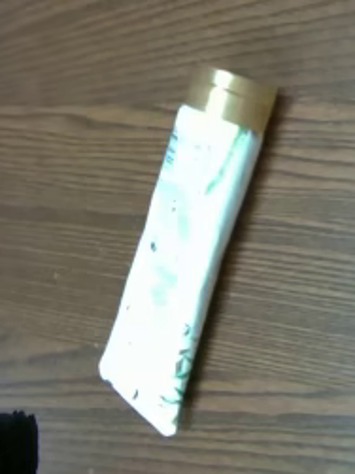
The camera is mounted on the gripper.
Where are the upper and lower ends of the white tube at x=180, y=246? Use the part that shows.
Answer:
x=233, y=74 and x=125, y=426
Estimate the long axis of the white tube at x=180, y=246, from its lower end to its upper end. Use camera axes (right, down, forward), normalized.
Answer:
x=0.26, y=-0.89, z=-0.37
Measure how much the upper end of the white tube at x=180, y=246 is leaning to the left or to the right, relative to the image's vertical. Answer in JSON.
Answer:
{"direction": "right", "degrees": 17}
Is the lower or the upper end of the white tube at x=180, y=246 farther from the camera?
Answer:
Lower.
